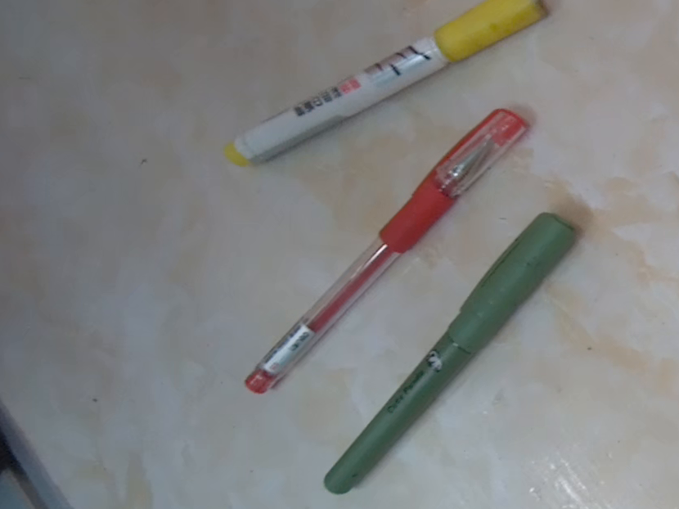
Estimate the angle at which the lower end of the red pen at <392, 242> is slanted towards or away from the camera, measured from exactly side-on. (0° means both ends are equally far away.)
away by 27°

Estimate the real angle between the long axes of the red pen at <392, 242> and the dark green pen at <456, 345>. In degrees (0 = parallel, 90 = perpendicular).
5°

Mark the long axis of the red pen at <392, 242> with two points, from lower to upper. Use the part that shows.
<252, 391> and <516, 111>

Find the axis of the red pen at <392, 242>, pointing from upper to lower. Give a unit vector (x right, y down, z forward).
(-0.56, 0.68, 0.47)

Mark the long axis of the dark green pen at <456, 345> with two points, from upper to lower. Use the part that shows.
<564, 218> and <331, 492>

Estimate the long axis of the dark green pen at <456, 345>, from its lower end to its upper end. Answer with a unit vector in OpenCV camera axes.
(0.52, -0.74, -0.44)

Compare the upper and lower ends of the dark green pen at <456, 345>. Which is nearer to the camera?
upper

